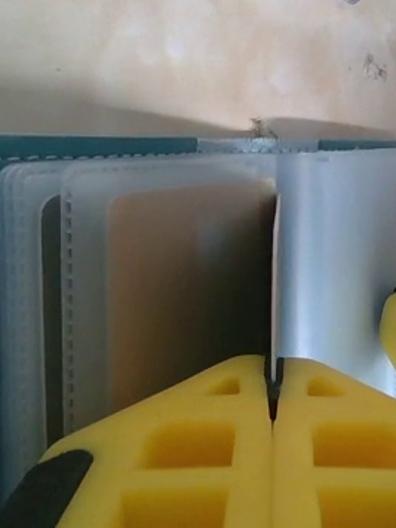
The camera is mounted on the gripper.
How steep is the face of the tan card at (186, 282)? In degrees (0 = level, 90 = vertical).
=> 5°
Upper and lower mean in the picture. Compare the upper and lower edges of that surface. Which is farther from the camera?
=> the lower edge
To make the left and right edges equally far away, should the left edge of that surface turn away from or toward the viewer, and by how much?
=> turn it away from the viewer by 44°
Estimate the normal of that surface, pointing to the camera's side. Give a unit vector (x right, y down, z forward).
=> [0.70, 0.09, -0.70]
